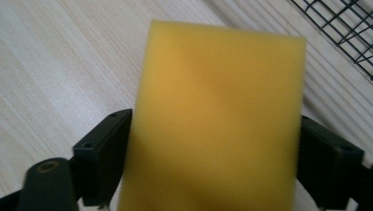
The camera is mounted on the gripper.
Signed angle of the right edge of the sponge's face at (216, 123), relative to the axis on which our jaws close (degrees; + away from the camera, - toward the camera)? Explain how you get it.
Normal (right, down, forward): (-0.04, -0.02, -1.00)
Line between the fingertips: (1.00, 0.01, 0.01)
Result: -3
